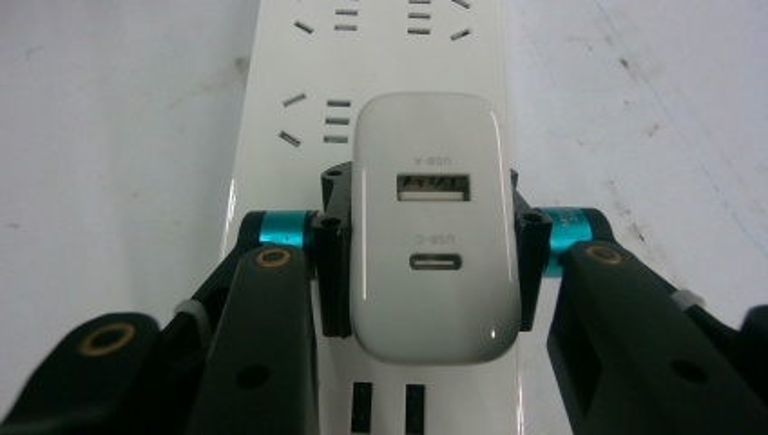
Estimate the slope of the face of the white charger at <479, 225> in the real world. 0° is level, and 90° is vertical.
3 degrees

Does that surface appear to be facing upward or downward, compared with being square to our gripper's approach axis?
upward

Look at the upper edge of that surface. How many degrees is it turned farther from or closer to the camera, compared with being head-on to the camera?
16 degrees farther from the camera

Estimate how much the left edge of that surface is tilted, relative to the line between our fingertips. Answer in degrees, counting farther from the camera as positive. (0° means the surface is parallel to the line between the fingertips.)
2

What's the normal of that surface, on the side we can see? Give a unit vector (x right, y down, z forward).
x=-0.02, y=-0.29, z=-0.96

